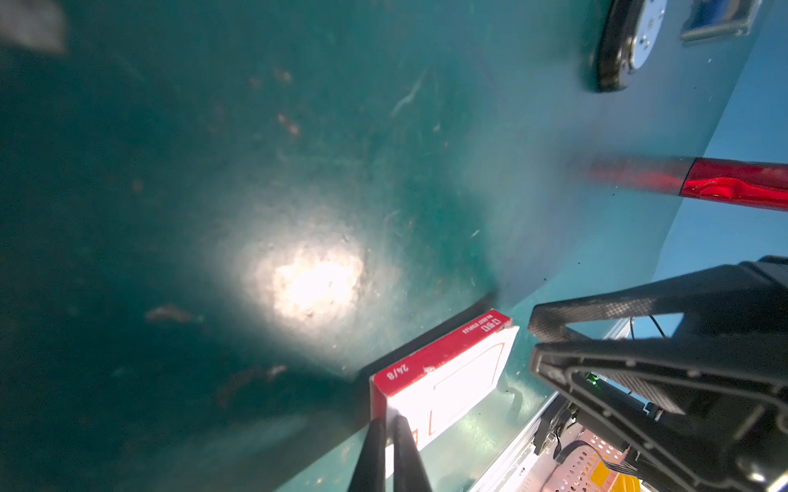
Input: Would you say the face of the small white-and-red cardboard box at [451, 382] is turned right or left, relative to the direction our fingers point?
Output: Right.
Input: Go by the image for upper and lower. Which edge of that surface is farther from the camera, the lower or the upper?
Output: Lower.
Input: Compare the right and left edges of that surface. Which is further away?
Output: Right.
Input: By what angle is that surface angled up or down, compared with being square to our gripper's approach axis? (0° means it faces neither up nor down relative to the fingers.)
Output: 0 degrees.
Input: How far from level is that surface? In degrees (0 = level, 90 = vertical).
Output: 1 degree.
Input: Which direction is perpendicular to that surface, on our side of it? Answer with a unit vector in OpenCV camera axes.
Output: [0.61, 0.31, -0.73]
